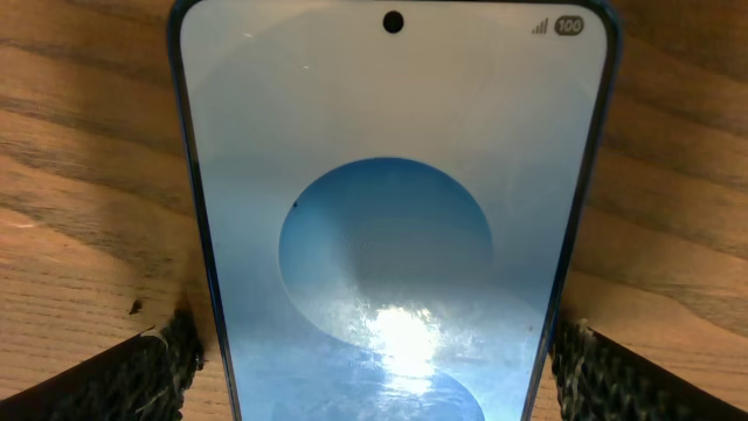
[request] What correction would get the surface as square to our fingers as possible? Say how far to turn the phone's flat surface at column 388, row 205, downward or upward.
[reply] turn it downward by 3 degrees
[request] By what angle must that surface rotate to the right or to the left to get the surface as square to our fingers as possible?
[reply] 0 degrees
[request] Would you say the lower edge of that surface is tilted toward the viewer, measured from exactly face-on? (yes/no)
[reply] no
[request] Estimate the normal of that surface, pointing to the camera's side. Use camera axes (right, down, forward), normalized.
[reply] [-0.02, 0.39, -0.92]
